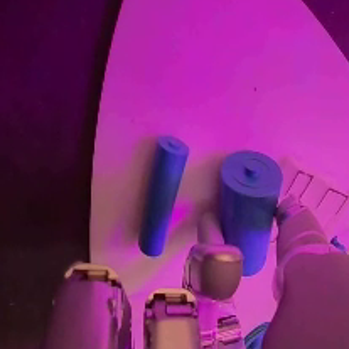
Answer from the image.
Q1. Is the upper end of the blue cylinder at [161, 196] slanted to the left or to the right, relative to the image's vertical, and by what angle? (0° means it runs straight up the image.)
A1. 12 degrees right

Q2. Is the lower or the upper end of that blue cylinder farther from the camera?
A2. Lower

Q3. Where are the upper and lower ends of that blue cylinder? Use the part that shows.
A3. [175, 138] and [149, 255]

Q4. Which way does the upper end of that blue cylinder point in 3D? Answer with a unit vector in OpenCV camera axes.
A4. (0.27, -0.86, -0.43)

